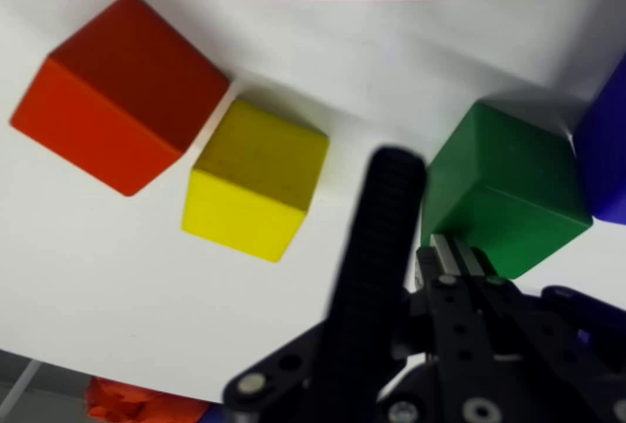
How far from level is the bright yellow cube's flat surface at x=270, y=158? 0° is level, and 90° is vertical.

89°

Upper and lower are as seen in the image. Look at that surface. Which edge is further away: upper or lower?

Upper

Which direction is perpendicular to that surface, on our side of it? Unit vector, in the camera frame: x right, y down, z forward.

(0.31, -0.54, -0.78)

